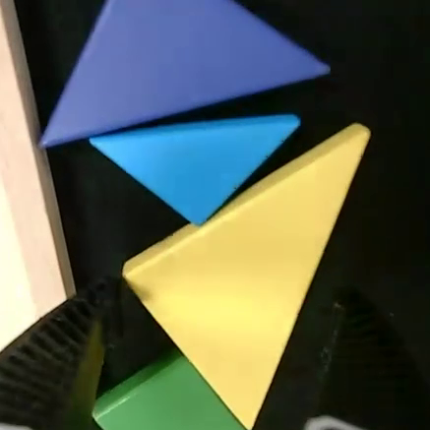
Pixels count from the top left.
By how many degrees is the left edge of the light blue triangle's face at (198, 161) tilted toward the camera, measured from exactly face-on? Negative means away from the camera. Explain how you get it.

Normal (right, down, forward): (0.07, 0.43, -0.90)
Result: 2

